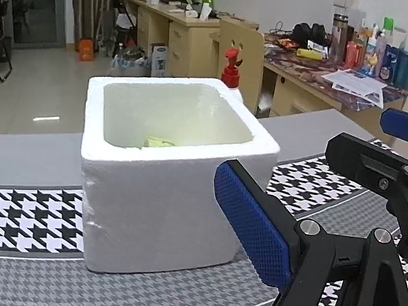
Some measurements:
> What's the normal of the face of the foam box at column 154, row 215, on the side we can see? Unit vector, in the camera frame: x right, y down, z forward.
x=0.29, y=0.56, z=-0.78
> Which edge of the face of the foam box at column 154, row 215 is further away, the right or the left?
Right
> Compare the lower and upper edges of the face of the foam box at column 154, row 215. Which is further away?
Lower
